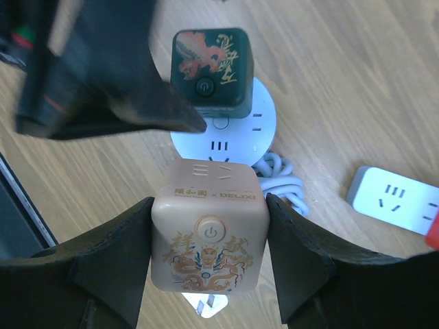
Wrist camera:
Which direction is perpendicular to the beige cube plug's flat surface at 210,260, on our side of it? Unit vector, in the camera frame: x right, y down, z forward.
(0.03, 0.39, -0.92)
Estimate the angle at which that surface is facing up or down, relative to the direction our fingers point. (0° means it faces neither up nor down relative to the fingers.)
up by 27°
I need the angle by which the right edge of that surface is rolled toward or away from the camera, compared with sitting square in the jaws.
away by 2°
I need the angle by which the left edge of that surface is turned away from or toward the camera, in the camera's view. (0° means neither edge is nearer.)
0°
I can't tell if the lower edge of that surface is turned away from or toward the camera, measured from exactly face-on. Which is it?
away
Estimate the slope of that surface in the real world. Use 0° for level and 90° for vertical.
20°
